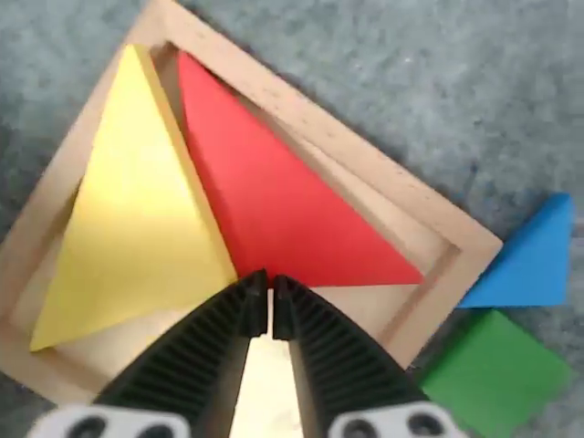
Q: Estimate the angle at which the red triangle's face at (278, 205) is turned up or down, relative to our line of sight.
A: Down by 10°.
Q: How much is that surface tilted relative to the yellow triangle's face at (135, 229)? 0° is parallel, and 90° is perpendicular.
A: 2°.
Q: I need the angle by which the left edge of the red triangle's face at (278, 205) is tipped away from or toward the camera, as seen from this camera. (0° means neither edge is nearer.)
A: Away by 5°.
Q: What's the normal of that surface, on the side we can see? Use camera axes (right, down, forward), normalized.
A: (-0.05, 0.21, -0.98)
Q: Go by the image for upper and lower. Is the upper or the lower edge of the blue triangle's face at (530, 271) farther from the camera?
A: Lower.
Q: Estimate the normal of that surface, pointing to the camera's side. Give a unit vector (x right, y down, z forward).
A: (0.01, 0.15, -0.99)
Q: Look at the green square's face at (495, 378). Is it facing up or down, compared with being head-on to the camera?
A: Down.
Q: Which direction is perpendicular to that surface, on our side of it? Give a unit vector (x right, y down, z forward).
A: (-0.01, 0.18, -0.98)
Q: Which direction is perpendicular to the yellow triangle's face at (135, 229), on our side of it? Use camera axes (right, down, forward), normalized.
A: (-0.02, 0.20, -0.98)
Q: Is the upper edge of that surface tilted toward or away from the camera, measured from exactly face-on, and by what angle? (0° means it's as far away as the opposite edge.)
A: Toward by 14°.
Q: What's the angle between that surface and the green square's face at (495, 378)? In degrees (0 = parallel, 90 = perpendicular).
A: 1°.
